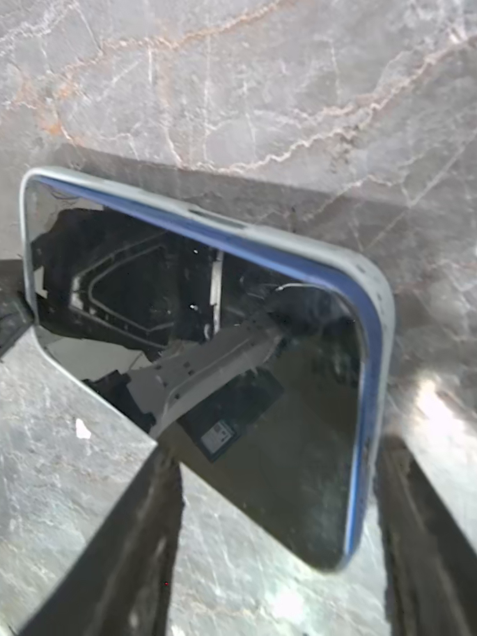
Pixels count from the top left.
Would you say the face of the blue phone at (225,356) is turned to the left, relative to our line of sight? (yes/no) Yes.
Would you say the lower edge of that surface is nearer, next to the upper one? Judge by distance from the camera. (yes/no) No.
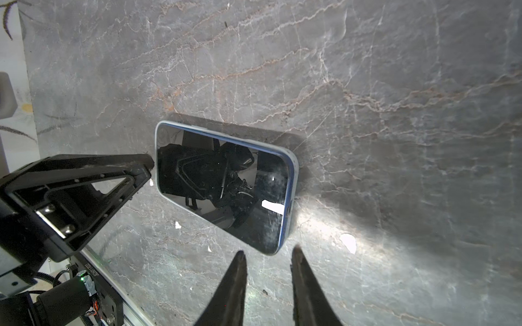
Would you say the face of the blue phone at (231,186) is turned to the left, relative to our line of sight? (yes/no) Yes.
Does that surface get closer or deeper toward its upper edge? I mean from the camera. Closer.
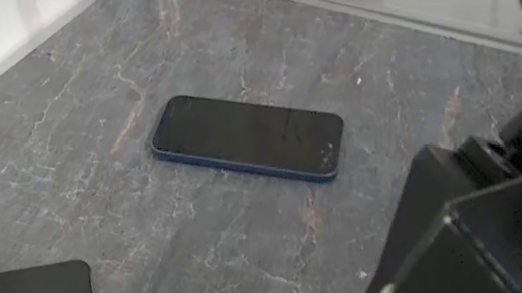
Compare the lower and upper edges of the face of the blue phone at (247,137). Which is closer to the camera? The lower edge.
